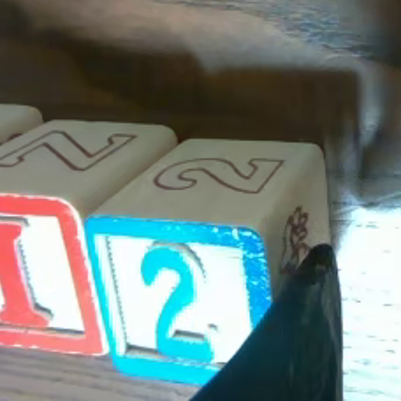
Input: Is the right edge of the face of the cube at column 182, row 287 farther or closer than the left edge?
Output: Closer.
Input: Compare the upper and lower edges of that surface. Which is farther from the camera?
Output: The lower edge.
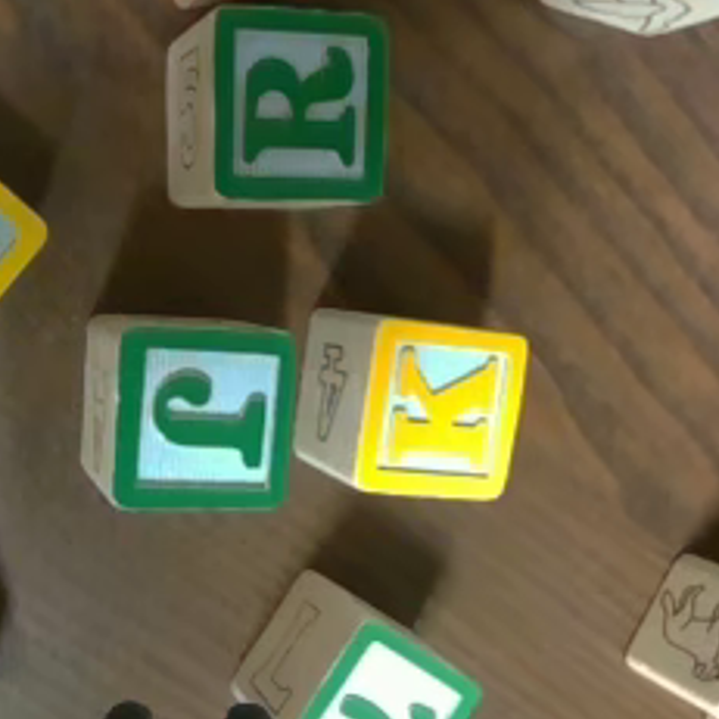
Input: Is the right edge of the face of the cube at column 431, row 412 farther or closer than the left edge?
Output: Farther.
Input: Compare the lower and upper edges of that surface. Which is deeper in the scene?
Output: The lower edge.
